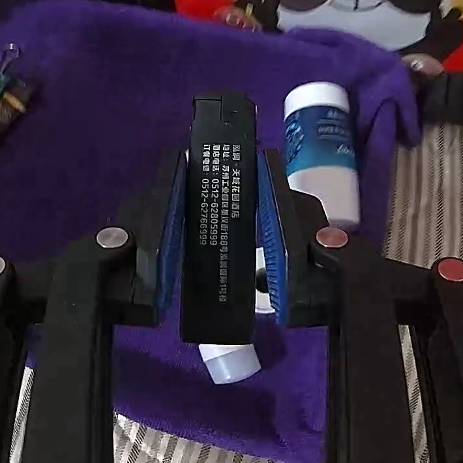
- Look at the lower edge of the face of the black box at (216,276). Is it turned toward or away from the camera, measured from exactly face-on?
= away from the camera
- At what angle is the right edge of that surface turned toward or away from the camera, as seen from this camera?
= toward the camera by 2°
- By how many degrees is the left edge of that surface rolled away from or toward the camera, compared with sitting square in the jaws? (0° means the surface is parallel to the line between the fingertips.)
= away from the camera by 2°
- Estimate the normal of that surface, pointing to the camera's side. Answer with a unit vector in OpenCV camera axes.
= x=0.00, y=0.11, z=-0.99
